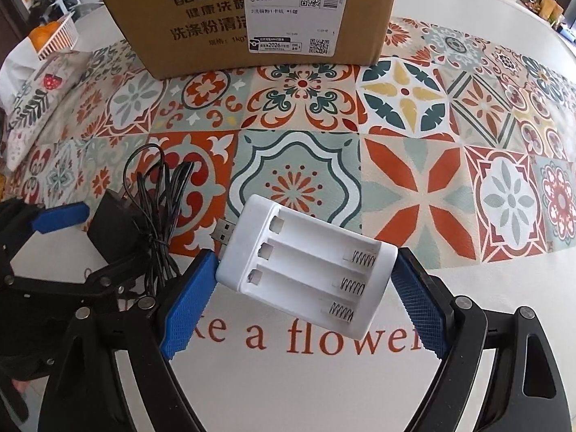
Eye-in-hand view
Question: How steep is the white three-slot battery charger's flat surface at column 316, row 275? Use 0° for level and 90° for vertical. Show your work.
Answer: Normal (right, down, forward): x=-0.14, y=-0.20, z=-0.97
Up: x=-0.10, y=-0.25, z=-0.96
Result: 4 degrees

